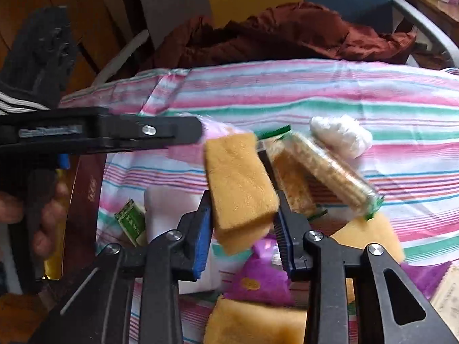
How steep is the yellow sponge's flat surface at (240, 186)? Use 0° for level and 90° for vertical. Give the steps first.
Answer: Normal (right, down, forward): (-0.06, -0.54, -0.84)
Up: (-0.29, -0.48, -0.83)
Result: 13 deg
